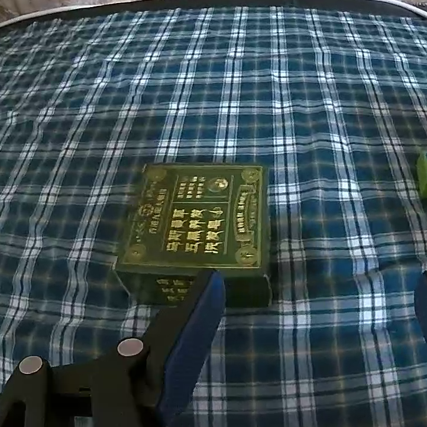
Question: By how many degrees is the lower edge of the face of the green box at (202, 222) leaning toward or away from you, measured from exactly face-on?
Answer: 37° toward me.

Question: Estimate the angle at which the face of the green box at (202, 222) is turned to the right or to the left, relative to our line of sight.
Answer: 11° to the left.

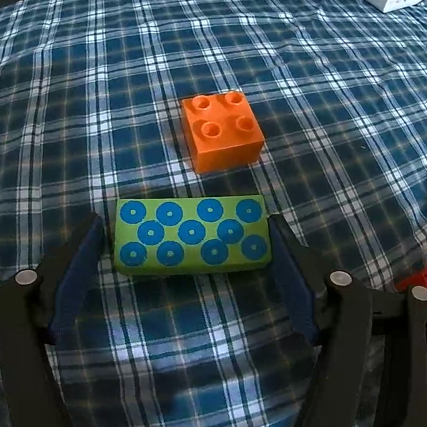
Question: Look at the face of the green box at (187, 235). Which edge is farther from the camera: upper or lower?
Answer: The upper edge.

